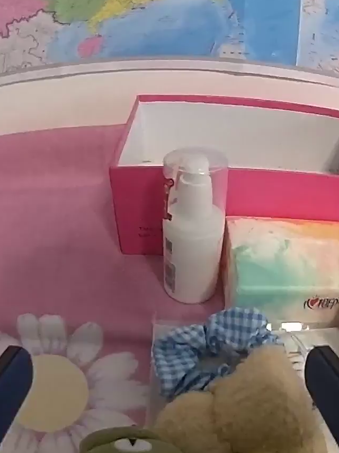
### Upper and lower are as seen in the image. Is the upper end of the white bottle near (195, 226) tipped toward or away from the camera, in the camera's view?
Toward

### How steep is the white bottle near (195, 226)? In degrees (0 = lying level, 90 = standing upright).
80°

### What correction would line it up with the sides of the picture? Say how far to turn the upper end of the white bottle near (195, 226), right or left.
Turn it left by 3°

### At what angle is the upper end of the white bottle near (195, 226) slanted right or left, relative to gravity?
Left by 1°

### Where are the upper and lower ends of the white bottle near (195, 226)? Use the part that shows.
(198, 148) and (191, 303)

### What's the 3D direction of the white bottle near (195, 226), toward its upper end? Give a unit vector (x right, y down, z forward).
(0.00, -0.90, -0.44)

